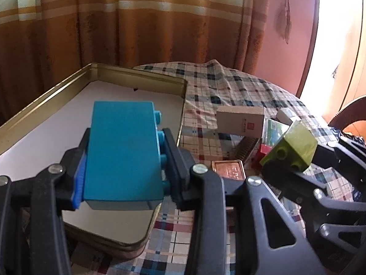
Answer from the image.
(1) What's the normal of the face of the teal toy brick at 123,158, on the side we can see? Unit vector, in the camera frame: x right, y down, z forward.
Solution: [0.23, -0.54, -0.81]
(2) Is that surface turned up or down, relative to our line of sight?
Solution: Up.
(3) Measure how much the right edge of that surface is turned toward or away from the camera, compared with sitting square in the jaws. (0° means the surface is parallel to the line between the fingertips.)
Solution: 1° toward.
